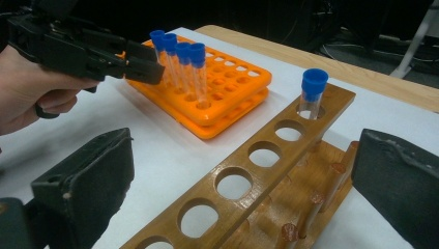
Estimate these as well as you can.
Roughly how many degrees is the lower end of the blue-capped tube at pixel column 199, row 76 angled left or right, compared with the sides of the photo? right by 6°
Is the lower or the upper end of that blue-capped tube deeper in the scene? lower
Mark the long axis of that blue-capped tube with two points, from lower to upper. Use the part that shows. column 203, row 108 and column 196, row 42
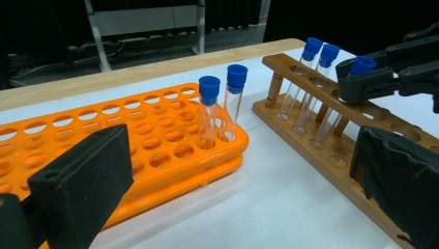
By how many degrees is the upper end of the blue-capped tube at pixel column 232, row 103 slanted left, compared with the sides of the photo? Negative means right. -10
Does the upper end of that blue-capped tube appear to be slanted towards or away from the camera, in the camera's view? towards
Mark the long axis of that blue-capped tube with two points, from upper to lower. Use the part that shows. column 239, row 64 and column 225, row 140
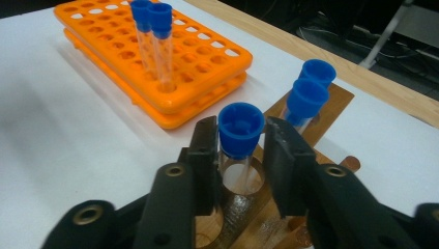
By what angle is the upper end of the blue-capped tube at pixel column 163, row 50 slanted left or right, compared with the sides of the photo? left by 4°
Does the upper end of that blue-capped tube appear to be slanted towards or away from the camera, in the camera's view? towards
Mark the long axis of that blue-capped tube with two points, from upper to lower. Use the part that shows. column 159, row 3 and column 165, row 92
